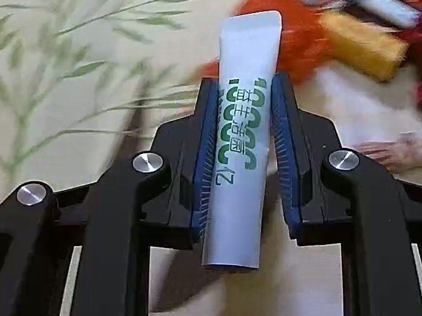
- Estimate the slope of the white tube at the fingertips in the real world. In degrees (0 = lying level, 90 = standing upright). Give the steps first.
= Ends: upper <254, 9>; lower <230, 270>
Axis, lower to upper (right, down, forward): (0.13, -0.92, 0.37)
Up: (0.03, -0.42, -0.91)
Result: 3 degrees
